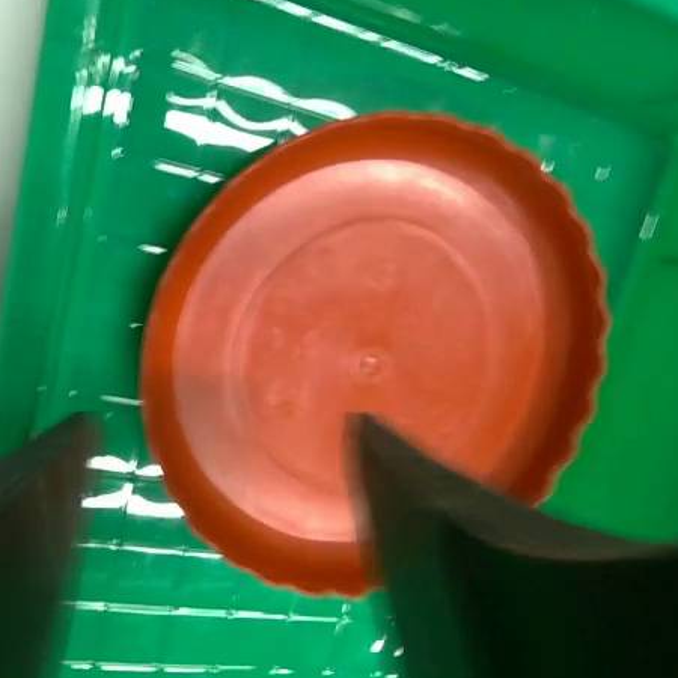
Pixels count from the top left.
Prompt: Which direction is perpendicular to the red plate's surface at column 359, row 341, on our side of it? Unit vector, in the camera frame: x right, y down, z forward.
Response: [0.35, 0.22, -0.91]

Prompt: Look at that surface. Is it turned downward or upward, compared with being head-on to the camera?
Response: Down.

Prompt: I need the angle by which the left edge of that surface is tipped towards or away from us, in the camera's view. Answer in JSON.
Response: {"direction": "towards", "degrees": 23}

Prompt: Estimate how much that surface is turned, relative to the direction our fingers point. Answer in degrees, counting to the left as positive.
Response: -15

